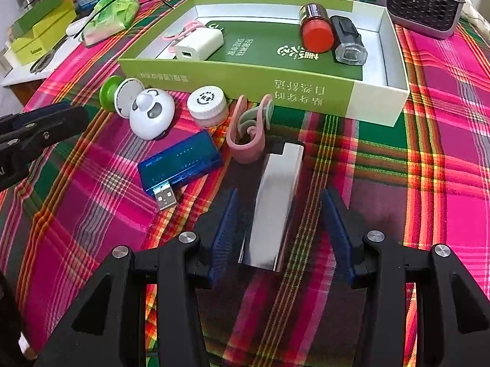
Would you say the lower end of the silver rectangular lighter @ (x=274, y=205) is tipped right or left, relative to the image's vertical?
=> left
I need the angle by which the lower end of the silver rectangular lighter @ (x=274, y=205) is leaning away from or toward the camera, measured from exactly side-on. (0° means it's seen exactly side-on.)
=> 18 degrees toward
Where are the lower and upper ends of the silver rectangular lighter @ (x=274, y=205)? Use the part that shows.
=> (x=258, y=267) and (x=290, y=142)
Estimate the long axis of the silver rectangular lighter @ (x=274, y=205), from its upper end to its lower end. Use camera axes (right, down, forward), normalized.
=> (-0.29, 0.89, -0.34)
